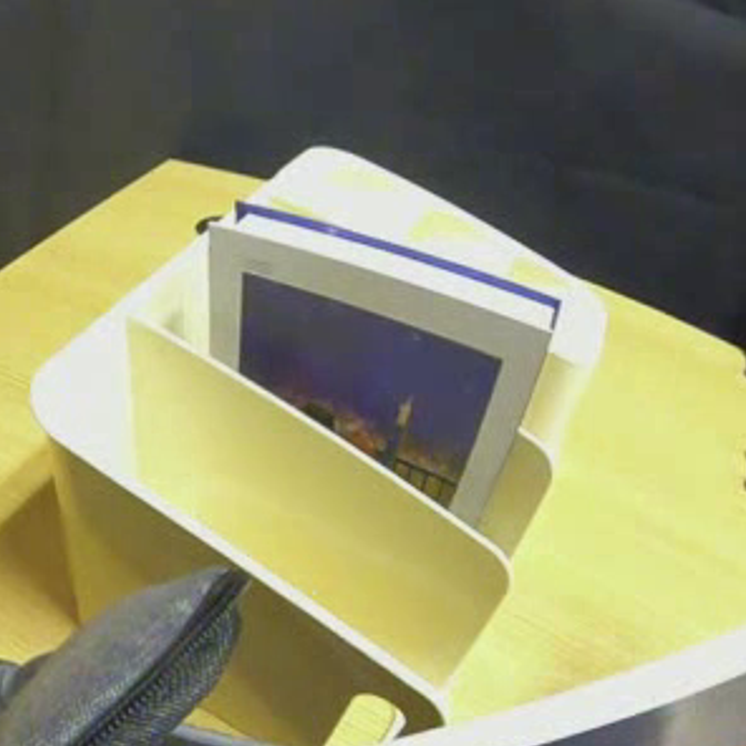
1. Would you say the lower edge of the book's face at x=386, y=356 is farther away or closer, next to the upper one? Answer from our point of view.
Farther away.
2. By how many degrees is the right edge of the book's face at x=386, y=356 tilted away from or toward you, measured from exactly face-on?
20 degrees toward.
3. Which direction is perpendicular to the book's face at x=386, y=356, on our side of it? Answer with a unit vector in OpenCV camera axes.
(-0.32, 0.50, -0.81)
